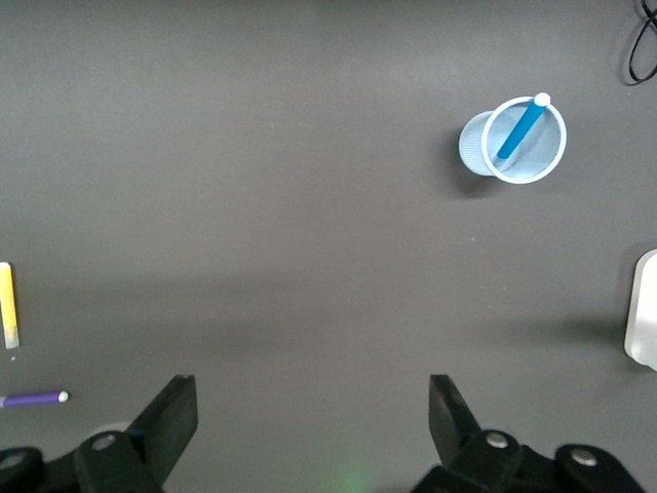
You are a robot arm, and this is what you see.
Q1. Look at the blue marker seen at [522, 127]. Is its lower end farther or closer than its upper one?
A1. Farther

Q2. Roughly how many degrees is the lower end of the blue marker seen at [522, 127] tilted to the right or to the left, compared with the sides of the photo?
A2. 36 deg left

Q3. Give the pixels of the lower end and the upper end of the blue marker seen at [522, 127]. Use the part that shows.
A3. [500, 158] and [546, 94]

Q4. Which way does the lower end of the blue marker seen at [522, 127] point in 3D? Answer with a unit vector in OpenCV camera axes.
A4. x=-0.02, y=0.38, z=0.93

